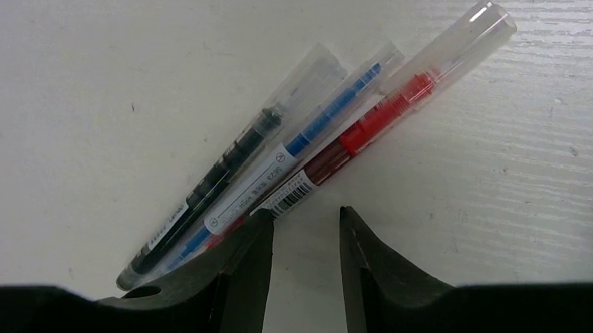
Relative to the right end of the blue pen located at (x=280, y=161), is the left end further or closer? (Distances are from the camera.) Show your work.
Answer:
Ends: left (x=155, y=276); right (x=400, y=52)
Axis, right to left (right, down, forward): (-0.71, 0.63, 0.32)
Result: further
